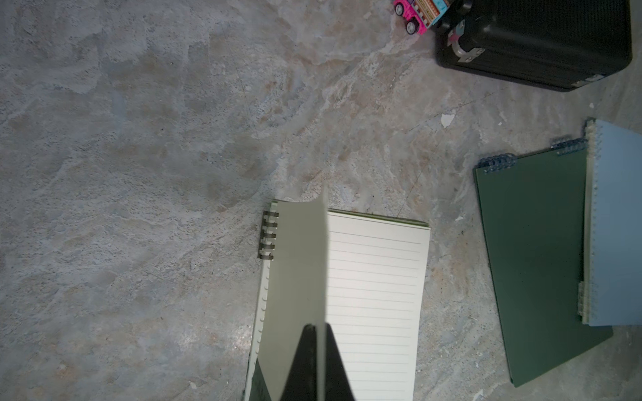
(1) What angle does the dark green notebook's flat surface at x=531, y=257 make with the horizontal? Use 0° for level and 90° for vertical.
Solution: 1 degree.
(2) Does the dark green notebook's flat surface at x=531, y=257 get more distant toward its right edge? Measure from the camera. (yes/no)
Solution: Yes.
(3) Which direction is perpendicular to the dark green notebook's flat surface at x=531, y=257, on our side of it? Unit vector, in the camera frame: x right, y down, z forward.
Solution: (0.21, -0.02, -0.98)
